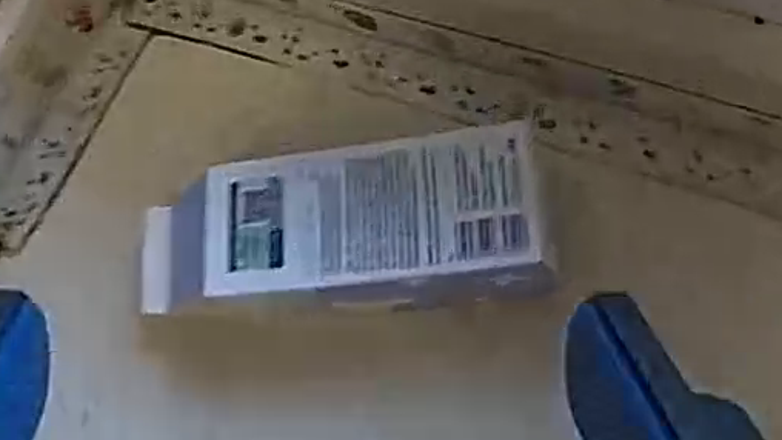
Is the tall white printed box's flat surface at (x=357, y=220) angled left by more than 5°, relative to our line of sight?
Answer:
yes
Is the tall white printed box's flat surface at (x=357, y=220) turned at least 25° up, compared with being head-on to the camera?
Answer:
no
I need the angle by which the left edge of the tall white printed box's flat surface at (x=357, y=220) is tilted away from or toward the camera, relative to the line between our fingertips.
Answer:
away by 19°
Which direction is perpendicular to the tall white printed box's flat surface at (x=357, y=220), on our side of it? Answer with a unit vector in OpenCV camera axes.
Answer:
[-0.24, -0.23, -0.94]
